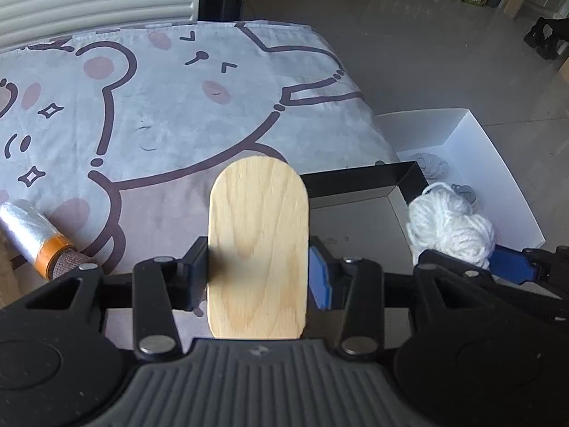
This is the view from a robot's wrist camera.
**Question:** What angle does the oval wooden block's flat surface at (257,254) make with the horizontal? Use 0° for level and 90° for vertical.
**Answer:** 27°

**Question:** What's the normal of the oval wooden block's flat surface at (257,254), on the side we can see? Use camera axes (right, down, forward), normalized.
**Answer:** (0.05, -0.03, -1.00)

